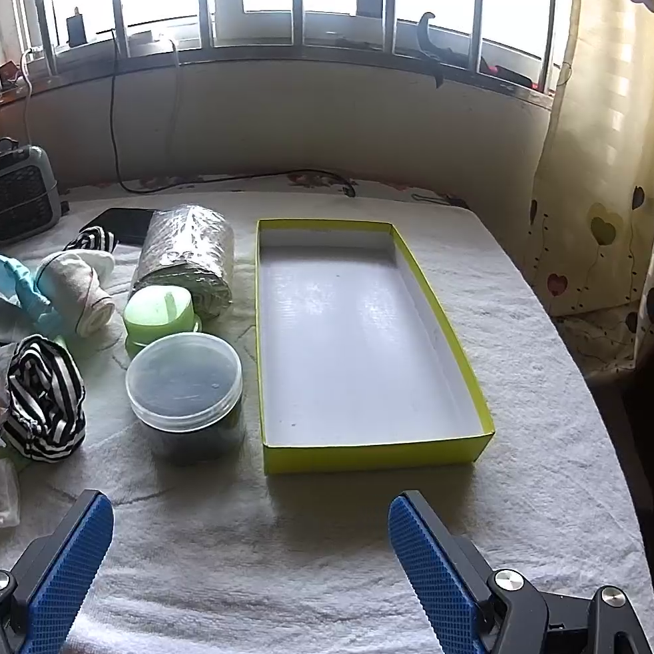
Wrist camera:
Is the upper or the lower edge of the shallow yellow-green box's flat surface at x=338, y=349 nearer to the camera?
lower
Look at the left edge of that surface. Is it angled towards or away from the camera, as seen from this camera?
towards
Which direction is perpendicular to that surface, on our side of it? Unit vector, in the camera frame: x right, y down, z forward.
x=0.09, y=-0.74, z=-0.66
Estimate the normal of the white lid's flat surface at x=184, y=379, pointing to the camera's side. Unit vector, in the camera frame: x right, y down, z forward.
x=0.11, y=-0.73, z=-0.67
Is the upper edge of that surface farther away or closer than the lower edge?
farther away
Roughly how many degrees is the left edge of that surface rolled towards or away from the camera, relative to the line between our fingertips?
2° away
